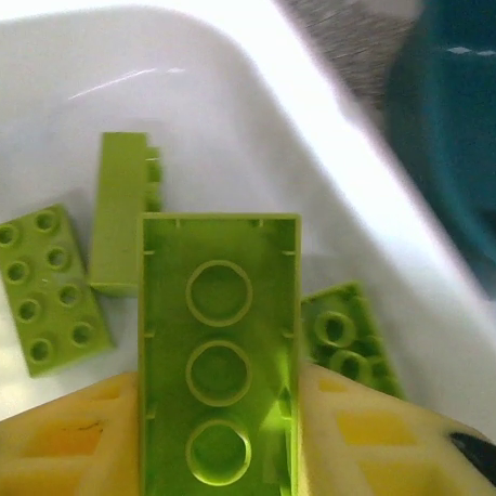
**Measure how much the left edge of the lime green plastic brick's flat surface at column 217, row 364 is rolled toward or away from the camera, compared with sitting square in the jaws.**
1° toward the camera

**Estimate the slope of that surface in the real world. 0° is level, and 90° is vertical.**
10°

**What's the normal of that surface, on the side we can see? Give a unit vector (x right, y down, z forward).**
[0.08, -0.07, -0.99]

